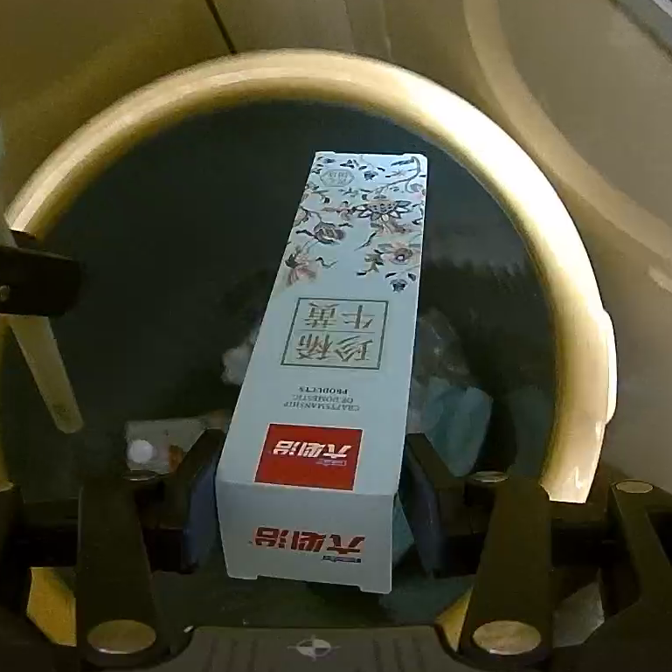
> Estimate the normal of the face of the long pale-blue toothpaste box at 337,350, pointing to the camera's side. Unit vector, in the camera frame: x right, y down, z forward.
(-0.06, -0.69, -0.72)
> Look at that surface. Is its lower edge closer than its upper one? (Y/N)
Y
